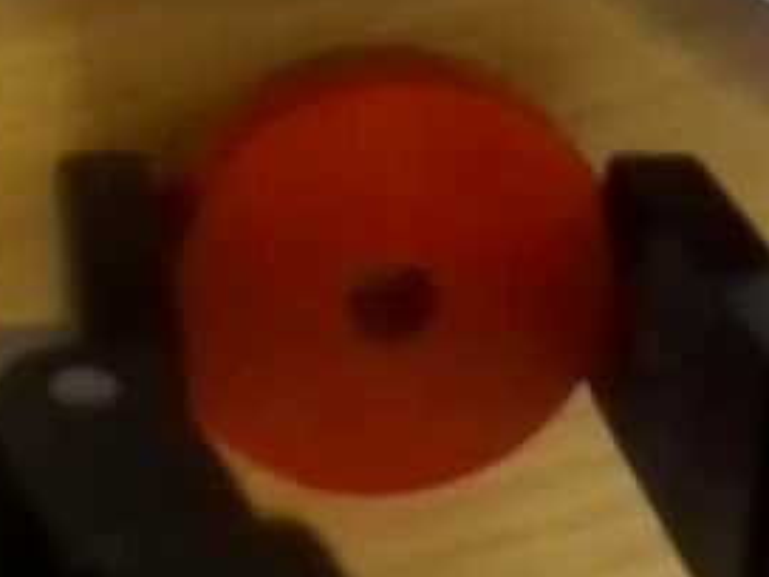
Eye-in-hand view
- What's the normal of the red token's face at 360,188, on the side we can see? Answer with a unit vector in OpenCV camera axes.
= (0.21, 0.40, -0.89)
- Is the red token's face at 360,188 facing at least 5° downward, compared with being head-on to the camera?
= Yes.
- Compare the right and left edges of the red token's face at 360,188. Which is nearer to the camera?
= Left.
